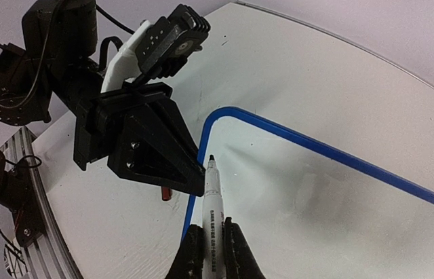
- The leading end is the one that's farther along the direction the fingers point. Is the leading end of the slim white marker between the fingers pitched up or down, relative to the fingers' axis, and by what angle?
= down by 3 deg
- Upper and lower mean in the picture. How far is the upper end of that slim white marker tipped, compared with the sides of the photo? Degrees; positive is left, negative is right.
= 1
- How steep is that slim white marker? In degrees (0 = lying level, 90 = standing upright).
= 27 deg
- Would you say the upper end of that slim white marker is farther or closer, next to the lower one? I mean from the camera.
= farther
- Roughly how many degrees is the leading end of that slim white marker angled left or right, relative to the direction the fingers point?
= 0 deg
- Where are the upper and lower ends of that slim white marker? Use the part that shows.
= (x=212, y=155) and (x=214, y=278)
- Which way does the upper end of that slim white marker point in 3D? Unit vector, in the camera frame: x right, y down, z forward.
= (-0.03, -0.49, 0.87)
